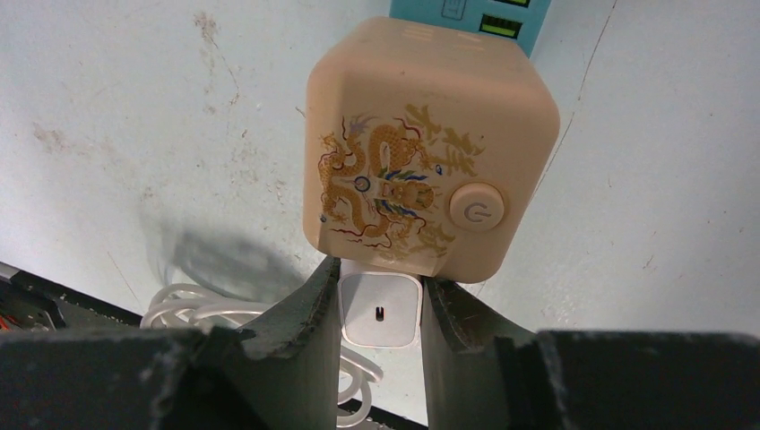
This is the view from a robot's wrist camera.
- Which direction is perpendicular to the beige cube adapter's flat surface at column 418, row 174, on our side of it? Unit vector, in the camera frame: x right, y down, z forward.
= x=-0.12, y=0.56, z=-0.82
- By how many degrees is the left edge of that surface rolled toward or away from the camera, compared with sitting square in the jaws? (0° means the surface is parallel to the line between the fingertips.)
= 6 deg away.
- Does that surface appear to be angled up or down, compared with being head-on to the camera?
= Down.
